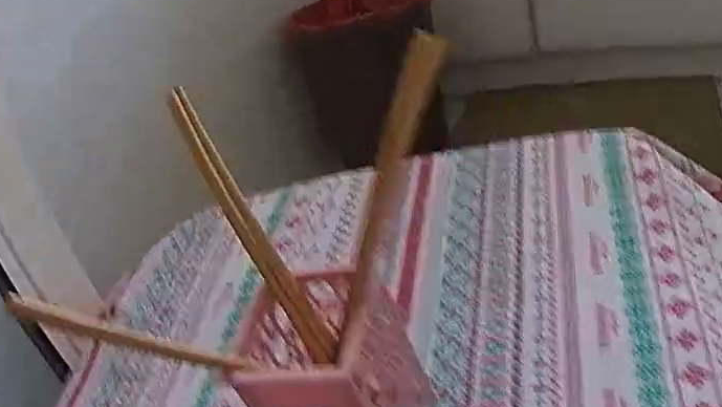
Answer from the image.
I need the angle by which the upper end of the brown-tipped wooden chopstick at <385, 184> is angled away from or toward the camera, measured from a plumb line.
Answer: 12° away
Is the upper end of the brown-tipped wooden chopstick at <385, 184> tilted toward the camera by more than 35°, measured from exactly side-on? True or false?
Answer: false
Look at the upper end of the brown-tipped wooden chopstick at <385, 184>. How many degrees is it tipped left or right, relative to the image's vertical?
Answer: 16° right
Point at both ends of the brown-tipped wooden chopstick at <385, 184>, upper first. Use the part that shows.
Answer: <434, 35> and <349, 337>
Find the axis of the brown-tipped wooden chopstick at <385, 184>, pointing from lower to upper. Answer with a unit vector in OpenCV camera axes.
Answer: [0.24, -0.93, -0.27]
